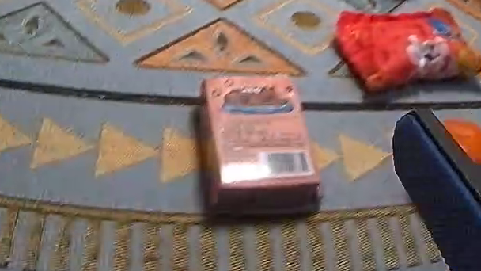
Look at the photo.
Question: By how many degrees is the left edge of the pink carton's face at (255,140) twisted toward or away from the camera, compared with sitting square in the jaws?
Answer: toward by 6°

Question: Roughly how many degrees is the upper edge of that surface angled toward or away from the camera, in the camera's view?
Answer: away by 36°

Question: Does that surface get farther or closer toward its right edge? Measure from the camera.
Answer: farther

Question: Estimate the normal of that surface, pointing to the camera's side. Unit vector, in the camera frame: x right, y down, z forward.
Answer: (0.20, -0.58, -0.79)

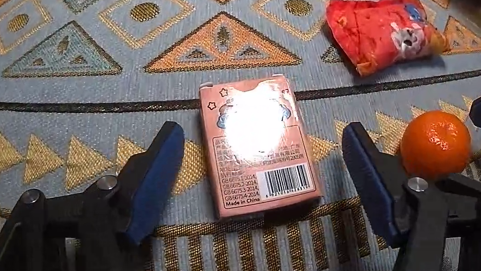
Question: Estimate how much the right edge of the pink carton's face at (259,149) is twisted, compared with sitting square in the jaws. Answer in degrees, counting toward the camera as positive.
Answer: -7

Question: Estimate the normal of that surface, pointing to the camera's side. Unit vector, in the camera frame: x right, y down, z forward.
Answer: (0.07, -0.33, -0.94)

